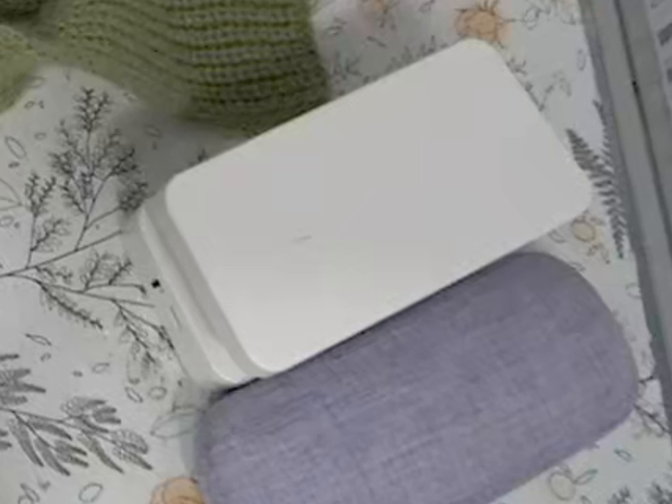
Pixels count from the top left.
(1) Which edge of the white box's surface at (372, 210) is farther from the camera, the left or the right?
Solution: the right edge
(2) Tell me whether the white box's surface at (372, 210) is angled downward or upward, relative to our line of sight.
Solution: upward
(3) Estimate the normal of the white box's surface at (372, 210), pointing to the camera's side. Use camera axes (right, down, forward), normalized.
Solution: [0.44, -0.26, -0.86]
